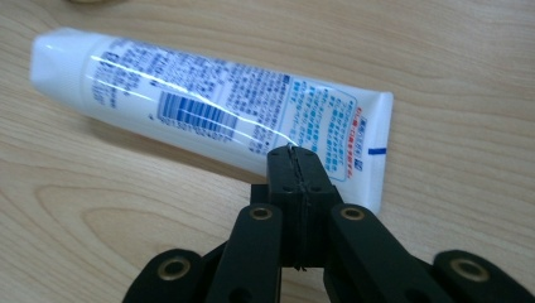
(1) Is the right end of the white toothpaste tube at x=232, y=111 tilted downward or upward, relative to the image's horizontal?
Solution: Downward
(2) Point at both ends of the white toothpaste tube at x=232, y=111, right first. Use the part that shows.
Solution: x=398, y=142 and x=30, y=74
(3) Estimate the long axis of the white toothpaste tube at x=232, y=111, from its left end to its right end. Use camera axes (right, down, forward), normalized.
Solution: x=0.98, y=0.18, z=0.03
